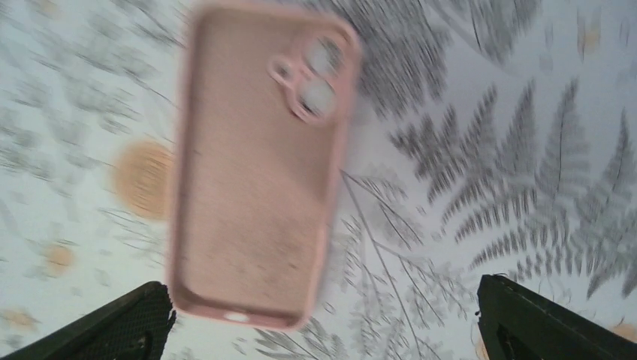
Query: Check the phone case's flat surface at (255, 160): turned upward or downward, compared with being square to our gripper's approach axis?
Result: upward
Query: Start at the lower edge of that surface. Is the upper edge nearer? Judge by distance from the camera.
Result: yes
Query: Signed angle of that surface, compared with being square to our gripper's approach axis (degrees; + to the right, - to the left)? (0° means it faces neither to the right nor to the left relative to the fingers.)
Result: 1
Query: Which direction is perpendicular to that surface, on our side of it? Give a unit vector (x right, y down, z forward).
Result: [-0.01, 0.20, -0.98]
